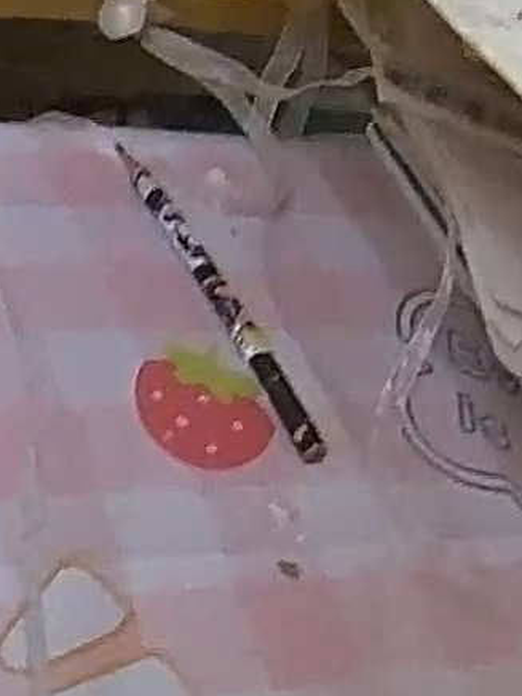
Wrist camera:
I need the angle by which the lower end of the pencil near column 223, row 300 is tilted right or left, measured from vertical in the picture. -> 33° right
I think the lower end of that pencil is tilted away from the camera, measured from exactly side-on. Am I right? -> no
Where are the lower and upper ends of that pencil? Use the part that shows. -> column 319, row 462 and column 116, row 144
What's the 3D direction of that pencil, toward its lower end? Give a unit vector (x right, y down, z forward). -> [0.45, 0.67, -0.59]
